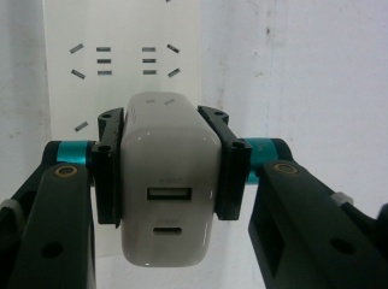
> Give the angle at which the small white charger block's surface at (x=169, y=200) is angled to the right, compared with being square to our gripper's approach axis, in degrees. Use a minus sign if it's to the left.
0
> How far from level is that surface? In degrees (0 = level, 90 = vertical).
17°
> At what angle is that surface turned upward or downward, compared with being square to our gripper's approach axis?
1° down
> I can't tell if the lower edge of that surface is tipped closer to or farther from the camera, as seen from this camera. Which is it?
Farther
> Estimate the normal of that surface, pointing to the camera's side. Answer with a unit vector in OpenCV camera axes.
[0.20, 0.32, -0.93]
